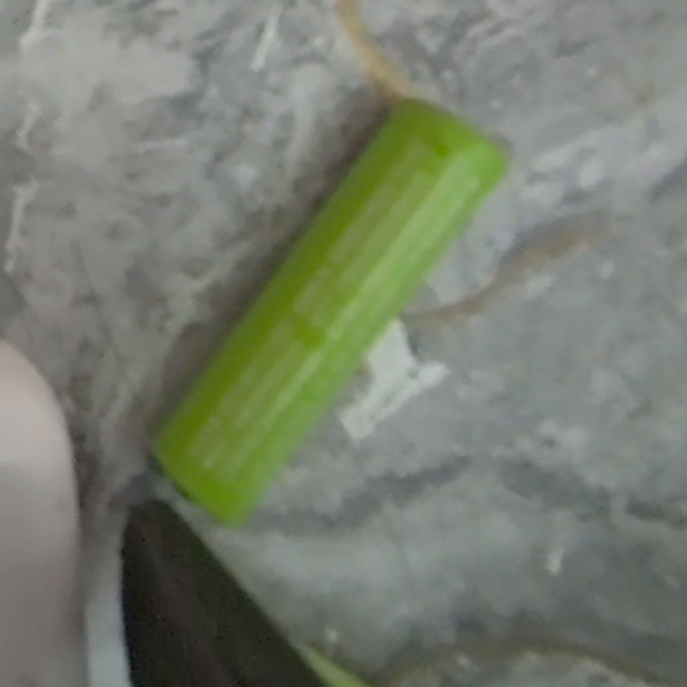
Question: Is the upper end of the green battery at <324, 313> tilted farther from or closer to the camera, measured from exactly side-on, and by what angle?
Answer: 2° closer

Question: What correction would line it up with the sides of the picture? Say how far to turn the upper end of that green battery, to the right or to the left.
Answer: turn it 37° left

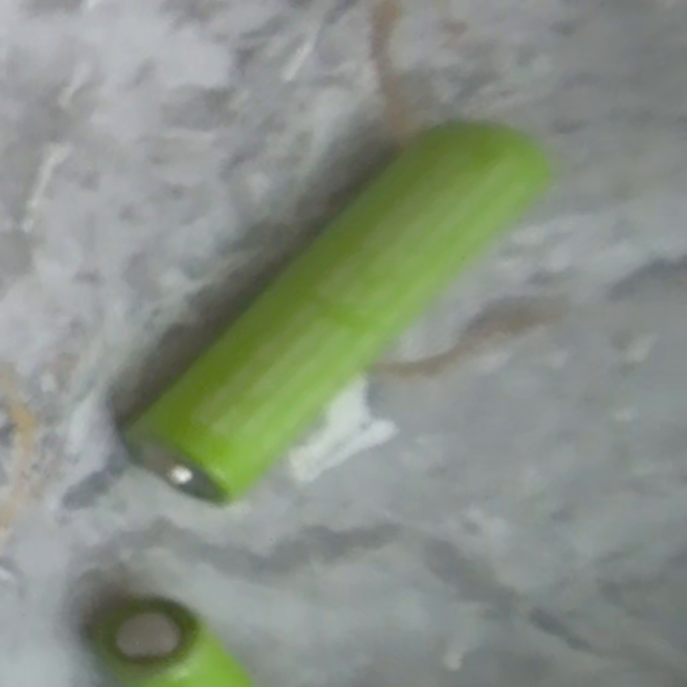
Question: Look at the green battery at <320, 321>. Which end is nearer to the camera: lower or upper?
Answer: lower

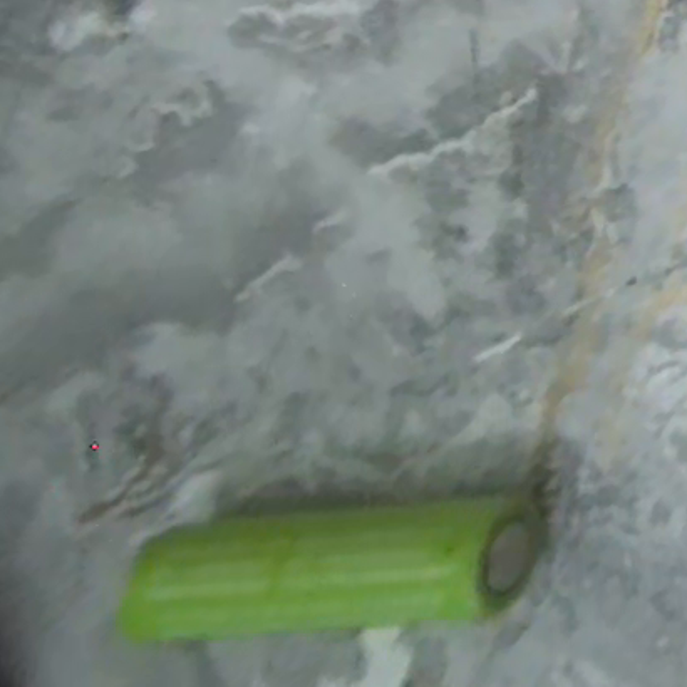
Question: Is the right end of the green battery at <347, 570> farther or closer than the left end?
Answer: closer

